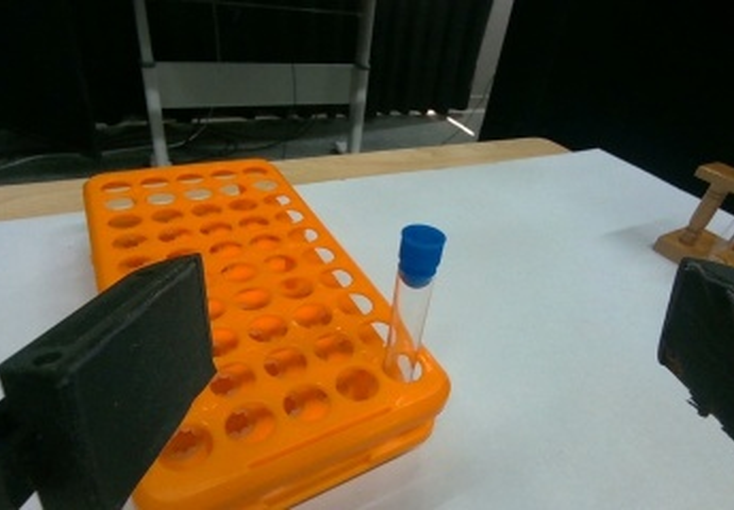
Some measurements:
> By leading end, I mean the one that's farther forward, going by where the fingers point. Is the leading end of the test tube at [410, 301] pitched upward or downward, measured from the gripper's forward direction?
downward
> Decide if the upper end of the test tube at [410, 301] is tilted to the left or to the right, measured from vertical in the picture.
to the right
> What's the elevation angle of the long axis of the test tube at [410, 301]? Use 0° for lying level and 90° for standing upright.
87 deg
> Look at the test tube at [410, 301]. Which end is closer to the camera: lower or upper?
the upper end
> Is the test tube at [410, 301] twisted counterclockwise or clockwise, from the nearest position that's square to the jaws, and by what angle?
clockwise by 6 deg
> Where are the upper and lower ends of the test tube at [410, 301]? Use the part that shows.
[423, 225] and [397, 380]
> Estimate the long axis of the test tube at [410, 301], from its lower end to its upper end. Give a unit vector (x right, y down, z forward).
[0.07, -0.81, -0.58]
